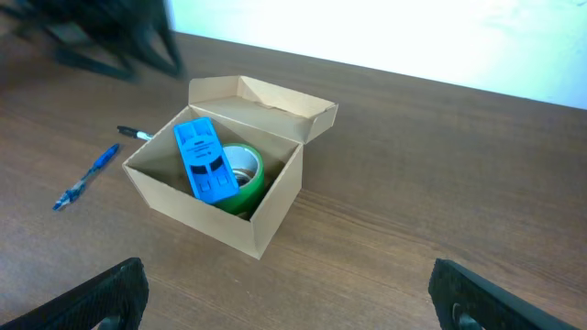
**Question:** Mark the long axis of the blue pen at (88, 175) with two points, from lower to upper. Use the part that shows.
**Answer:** (56, 210) and (118, 144)

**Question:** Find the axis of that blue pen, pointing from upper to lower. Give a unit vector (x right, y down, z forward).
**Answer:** (-0.30, 0.74, -0.60)

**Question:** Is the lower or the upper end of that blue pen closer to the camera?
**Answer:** Lower.

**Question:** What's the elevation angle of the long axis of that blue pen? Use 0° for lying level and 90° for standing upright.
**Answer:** 2°.

